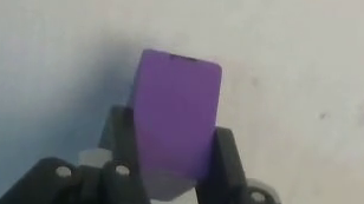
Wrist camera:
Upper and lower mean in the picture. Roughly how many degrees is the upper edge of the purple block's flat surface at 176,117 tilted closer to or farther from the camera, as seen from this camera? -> Farther by 23°.
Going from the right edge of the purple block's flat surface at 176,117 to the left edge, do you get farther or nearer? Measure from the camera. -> Nearer.
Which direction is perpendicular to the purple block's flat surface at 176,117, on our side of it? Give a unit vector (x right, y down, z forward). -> (0.19, -0.40, -0.90)
